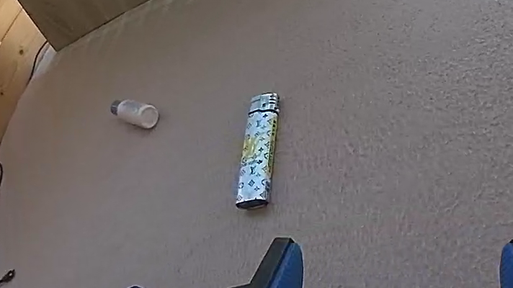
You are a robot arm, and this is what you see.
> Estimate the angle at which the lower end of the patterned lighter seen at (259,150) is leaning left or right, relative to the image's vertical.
8° left
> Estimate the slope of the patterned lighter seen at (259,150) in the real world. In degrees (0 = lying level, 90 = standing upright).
0°
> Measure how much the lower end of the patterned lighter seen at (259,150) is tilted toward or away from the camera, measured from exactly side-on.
30° toward
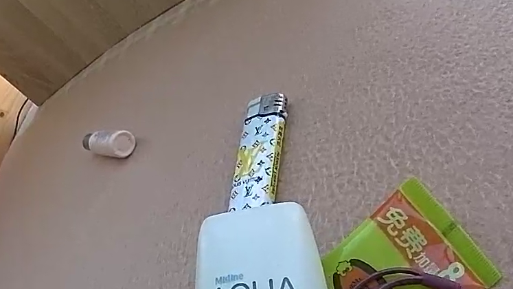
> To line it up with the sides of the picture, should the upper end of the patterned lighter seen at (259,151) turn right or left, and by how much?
Turn it 8° left
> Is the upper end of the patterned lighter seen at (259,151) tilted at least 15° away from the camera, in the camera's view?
Yes
